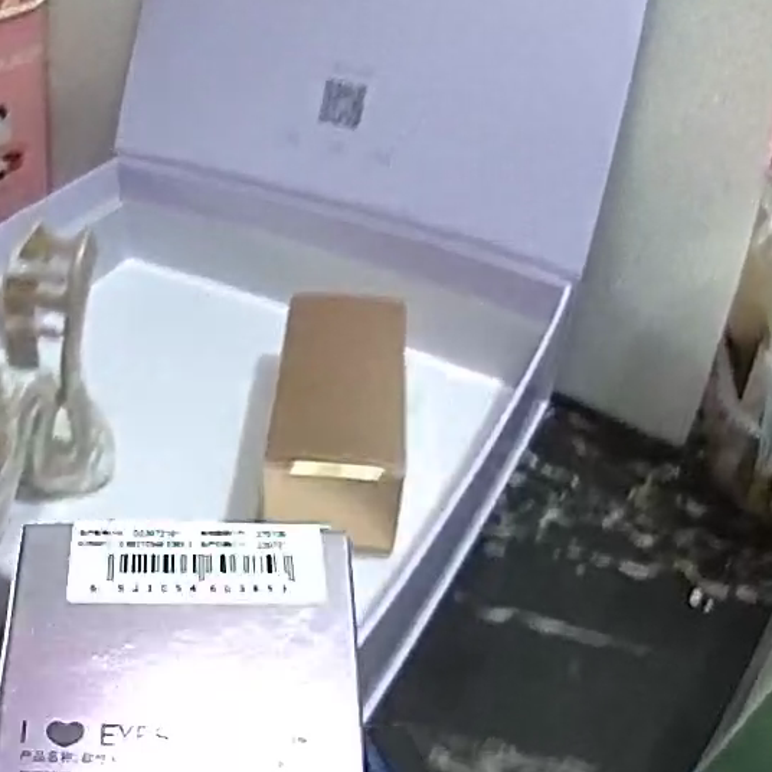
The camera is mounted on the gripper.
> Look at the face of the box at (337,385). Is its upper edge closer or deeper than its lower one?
Deeper.
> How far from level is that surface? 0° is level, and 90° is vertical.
1°.
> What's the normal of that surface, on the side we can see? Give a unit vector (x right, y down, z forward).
(0.09, -0.79, -0.61)
